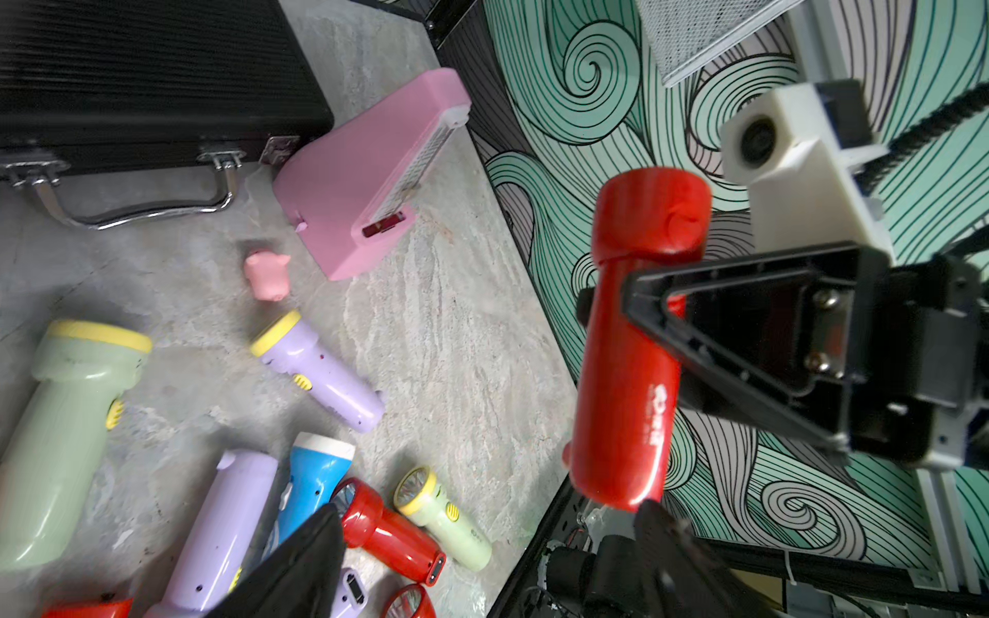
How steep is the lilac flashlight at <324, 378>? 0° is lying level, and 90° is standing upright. 5 deg.
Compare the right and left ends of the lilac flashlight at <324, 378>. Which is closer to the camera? The left end.
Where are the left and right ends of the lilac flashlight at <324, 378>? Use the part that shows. <267, 328> and <377, 423>
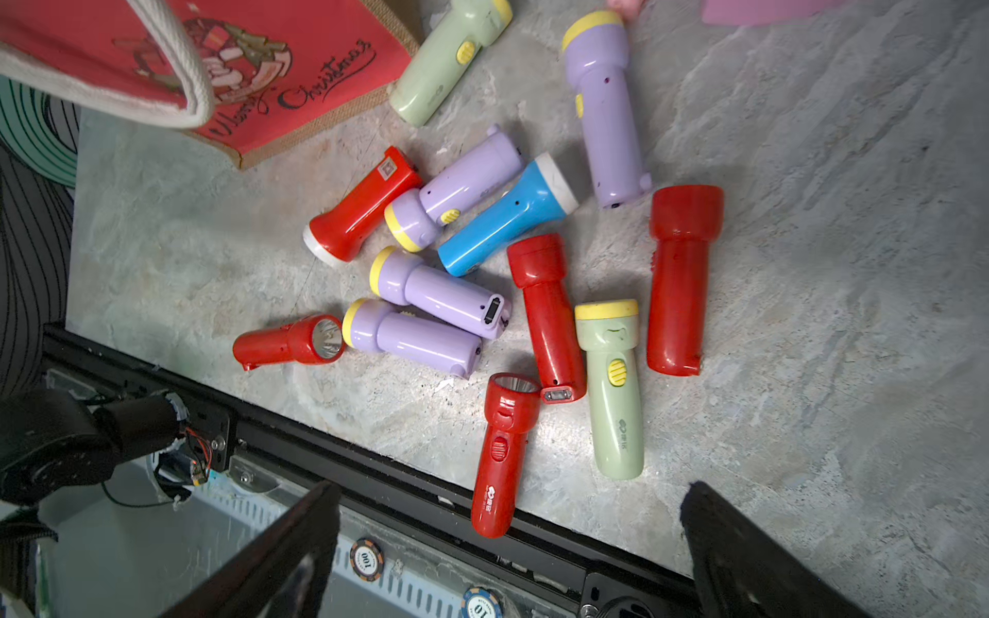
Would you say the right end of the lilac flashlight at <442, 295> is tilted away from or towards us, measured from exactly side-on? Towards.
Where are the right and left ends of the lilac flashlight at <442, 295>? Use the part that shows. <507, 324> and <372, 264>
